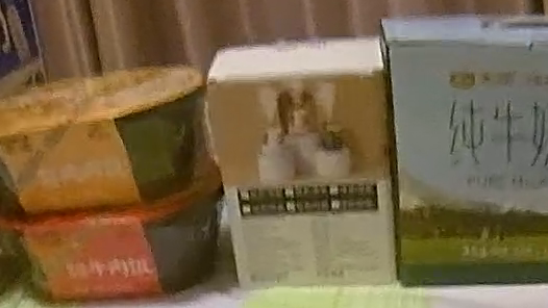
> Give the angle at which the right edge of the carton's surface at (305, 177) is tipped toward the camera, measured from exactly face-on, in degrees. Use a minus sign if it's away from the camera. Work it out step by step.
Normal (right, down, forward): (-0.10, 0.31, -0.94)
Result: 4
